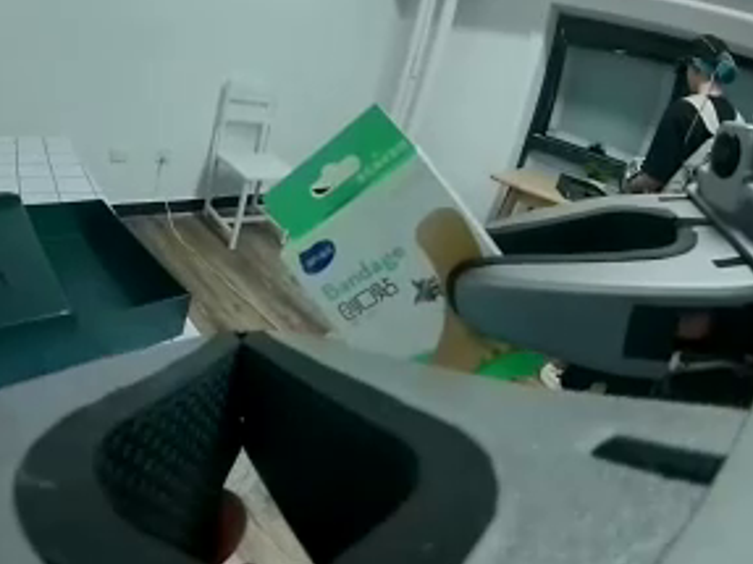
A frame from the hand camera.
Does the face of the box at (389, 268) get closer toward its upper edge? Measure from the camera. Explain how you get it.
Normal (right, down, forward): (-0.08, 0.47, -0.88)
Result: Yes

